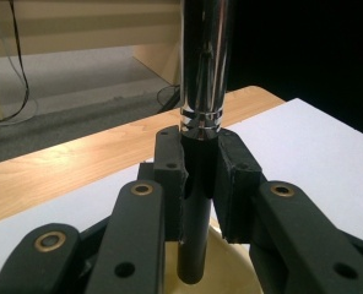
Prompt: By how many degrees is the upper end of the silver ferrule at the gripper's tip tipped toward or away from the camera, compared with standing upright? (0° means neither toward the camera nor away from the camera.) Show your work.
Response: Ends: upper x=209, y=0; lower x=200, y=140
Axis, lower to upper (right, down, forward): (0.02, -0.83, -0.56)
Up: (0.13, -0.79, -0.60)
Result: 2 deg away

